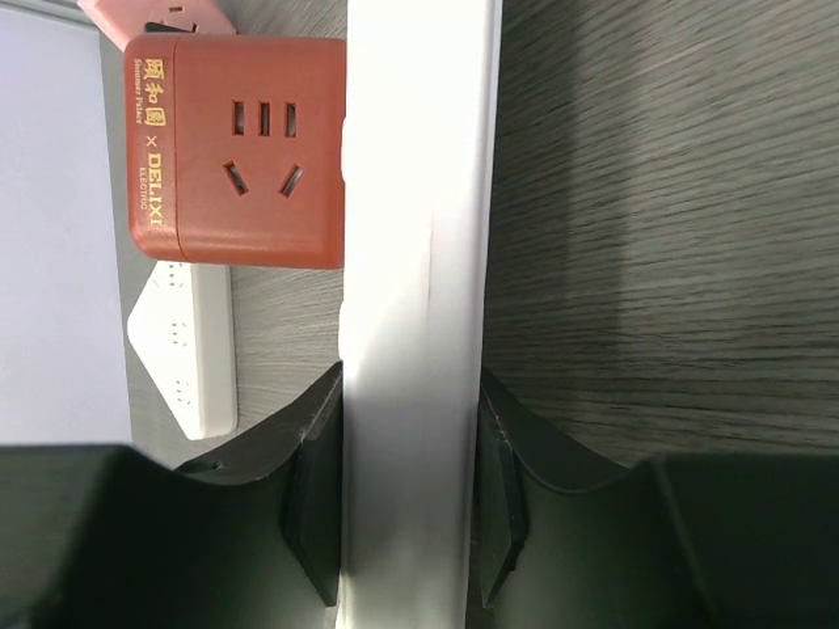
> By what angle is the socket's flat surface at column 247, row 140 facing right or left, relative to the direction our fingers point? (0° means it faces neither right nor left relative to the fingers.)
1 degree left.
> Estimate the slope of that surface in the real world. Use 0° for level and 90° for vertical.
50 degrees.
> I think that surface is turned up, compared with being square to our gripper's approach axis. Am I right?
Yes.
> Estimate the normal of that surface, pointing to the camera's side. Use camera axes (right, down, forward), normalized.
x=-0.02, y=0.14, z=-0.99
